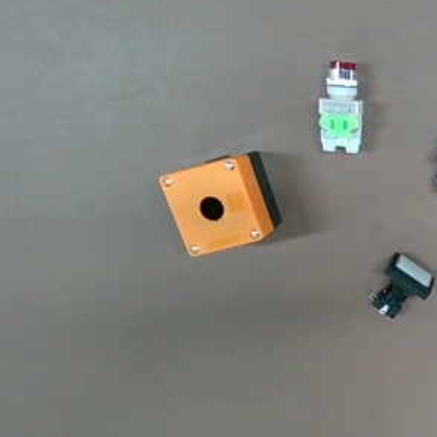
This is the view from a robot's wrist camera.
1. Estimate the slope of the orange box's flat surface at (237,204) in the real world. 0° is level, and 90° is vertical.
0°
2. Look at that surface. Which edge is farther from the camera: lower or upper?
The lower edge
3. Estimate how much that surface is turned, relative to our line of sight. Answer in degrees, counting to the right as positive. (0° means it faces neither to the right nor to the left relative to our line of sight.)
-20
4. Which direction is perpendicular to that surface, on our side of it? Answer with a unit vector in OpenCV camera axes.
x=-0.35, y=0.23, z=-0.91
